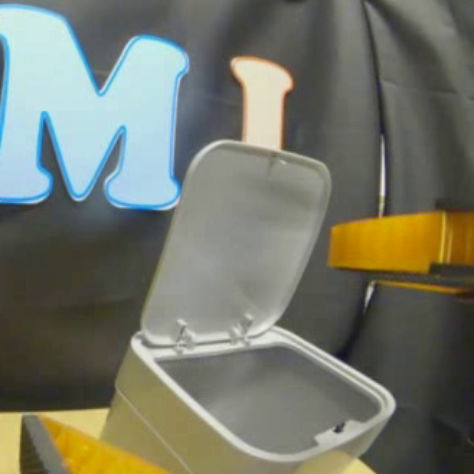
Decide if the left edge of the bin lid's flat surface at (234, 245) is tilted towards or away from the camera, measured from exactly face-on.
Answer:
towards
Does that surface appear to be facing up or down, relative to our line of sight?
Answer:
down
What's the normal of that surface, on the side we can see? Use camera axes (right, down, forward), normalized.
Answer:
[0.63, 0.36, -0.69]
